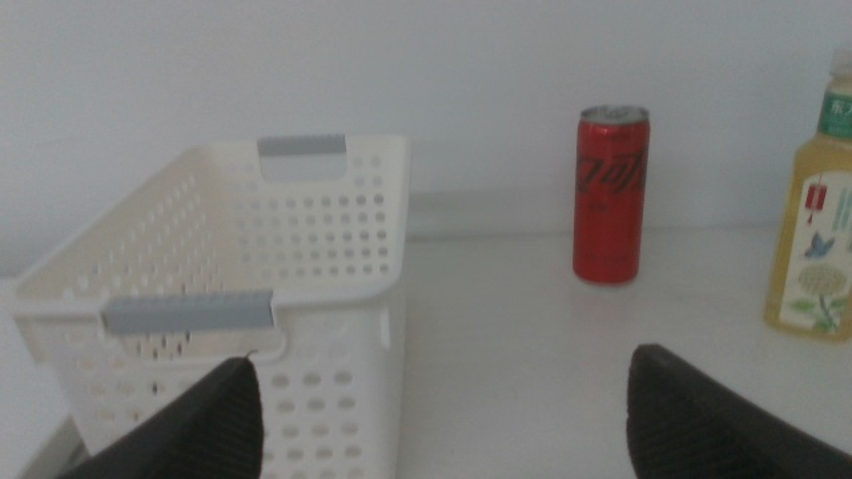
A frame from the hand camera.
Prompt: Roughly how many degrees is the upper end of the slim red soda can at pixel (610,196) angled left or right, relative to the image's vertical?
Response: 3° right.

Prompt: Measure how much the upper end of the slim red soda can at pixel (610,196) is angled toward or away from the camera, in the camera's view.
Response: 25° toward the camera.

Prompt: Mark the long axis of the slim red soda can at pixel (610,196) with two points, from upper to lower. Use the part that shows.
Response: (615,106) and (605,283)

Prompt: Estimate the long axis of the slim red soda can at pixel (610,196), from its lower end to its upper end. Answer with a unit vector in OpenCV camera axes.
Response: [-0.10, -0.87, -0.47]

